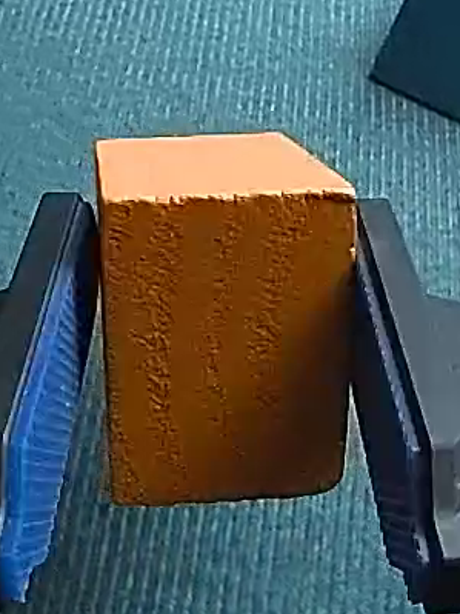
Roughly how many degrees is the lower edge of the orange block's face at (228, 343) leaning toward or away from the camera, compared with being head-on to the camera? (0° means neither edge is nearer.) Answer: away by 22 deg
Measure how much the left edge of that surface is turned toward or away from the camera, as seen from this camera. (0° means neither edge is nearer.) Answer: toward by 8 deg
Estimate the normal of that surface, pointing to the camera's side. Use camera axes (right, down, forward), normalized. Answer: (0.13, 0.34, -0.93)
